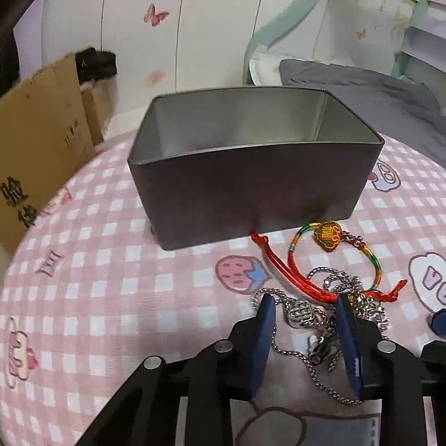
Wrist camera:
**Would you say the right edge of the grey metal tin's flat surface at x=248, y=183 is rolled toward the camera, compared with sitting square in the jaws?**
no

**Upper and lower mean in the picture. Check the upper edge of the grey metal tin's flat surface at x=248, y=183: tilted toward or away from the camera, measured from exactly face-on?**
toward

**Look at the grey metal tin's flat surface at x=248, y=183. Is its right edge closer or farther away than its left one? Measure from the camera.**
farther away

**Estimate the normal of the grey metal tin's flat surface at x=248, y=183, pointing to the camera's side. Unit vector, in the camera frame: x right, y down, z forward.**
(0.16, 0.75, -0.65)

